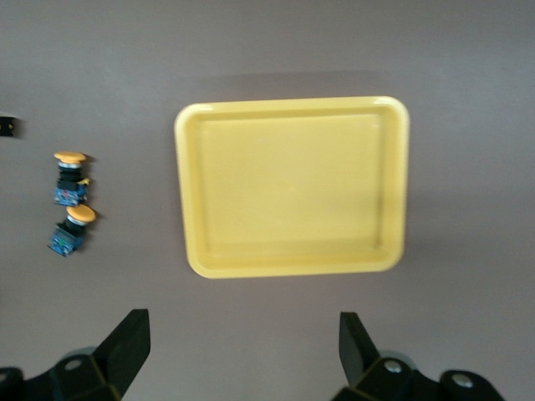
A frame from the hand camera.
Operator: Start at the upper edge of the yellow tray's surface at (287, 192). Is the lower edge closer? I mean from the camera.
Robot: No.
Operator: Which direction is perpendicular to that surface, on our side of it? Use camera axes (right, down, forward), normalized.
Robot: [0.00, 0.21, -0.98]
